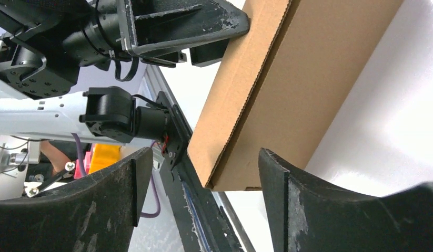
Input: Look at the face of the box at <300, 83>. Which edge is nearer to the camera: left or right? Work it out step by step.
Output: Normal (right, down, forward): (0.42, 0.44, -0.79)
Result: The left edge.
